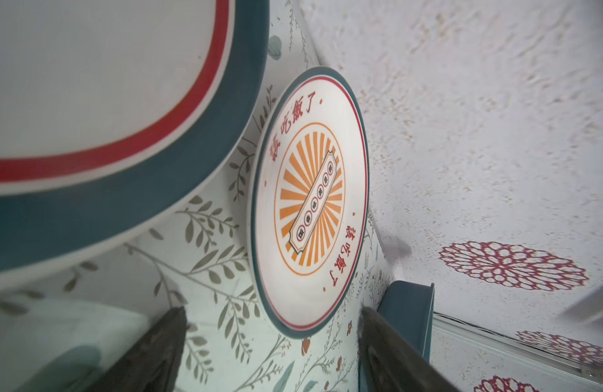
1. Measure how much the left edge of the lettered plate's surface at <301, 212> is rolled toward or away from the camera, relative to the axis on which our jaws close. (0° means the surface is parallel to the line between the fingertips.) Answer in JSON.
{"direction": "toward", "degrees": 49}
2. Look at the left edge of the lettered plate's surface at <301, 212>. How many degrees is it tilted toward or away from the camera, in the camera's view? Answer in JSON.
{"direction": "toward", "degrees": 58}
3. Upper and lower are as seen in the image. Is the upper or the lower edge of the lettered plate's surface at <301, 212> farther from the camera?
lower
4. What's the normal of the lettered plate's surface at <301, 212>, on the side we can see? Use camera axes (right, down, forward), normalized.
[0.85, 0.08, -0.53]
